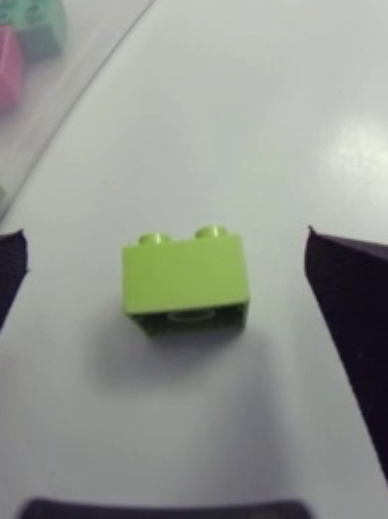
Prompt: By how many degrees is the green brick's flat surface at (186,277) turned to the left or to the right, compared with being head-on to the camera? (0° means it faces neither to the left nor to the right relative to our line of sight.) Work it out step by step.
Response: Normal (right, down, forward): x=-0.08, y=-0.33, z=-0.94
Result: to the left by 5°

